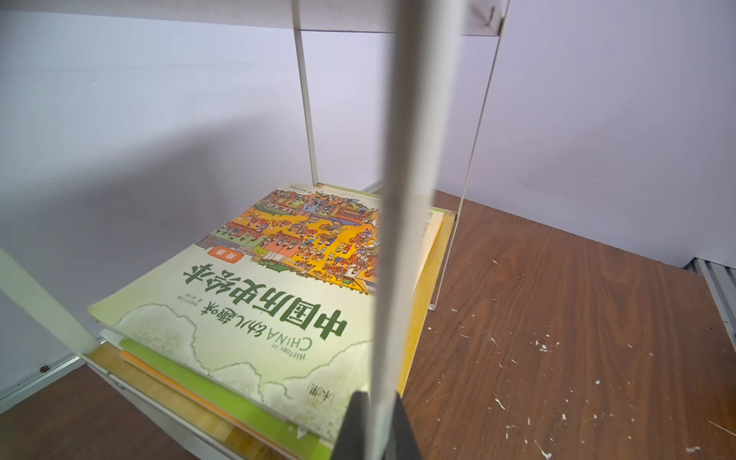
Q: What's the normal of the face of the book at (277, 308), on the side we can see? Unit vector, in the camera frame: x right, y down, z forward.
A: (0.00, -0.80, -0.60)
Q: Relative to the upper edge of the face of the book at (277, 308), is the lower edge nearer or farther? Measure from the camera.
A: Nearer
